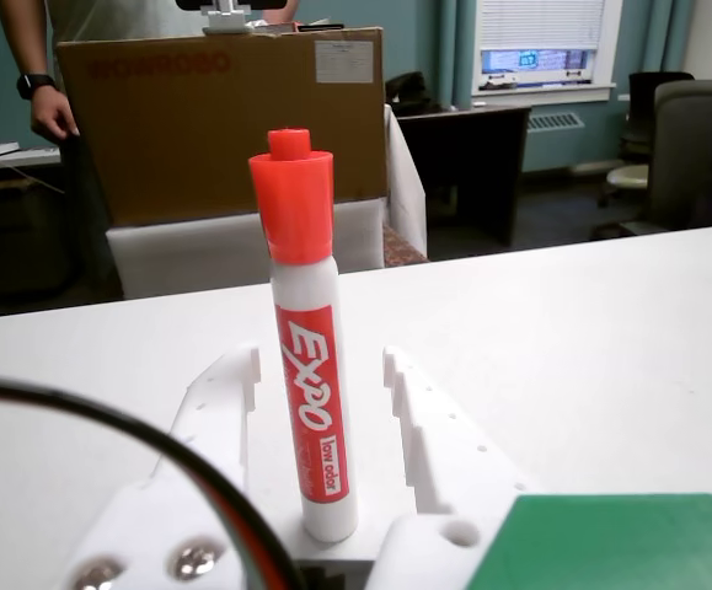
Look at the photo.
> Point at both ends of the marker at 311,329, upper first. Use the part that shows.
289,130 and 333,541
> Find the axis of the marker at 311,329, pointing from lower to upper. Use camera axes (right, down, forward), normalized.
[-0.04, -0.89, -0.46]
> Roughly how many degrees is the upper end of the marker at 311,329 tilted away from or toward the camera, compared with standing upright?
away by 2 deg
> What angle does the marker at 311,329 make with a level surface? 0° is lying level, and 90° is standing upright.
88 deg
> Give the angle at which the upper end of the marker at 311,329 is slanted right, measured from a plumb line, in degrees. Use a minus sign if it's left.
1
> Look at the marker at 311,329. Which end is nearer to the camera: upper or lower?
upper
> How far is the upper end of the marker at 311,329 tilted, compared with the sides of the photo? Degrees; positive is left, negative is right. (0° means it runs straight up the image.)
6
